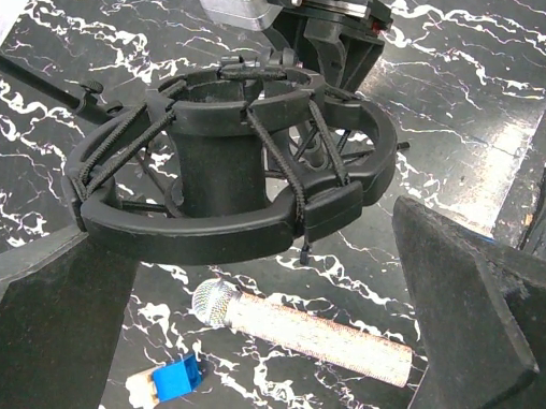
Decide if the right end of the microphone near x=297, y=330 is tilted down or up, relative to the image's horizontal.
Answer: Down.
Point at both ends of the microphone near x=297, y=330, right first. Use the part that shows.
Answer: x=410, y=369 and x=193, y=293
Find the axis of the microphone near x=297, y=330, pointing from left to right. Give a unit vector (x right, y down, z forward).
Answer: [0.95, 0.28, -0.16]
